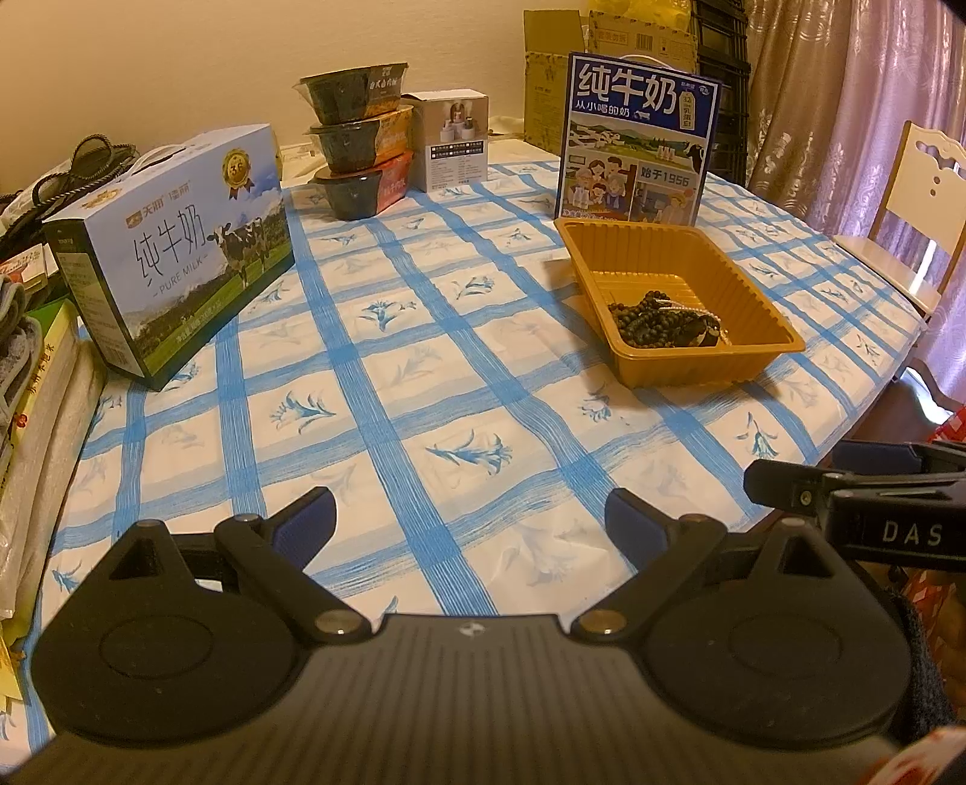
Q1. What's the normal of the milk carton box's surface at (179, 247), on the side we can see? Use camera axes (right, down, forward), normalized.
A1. x=0.96, y=0.21, z=-0.20

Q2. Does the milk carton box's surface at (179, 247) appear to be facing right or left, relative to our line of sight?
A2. right

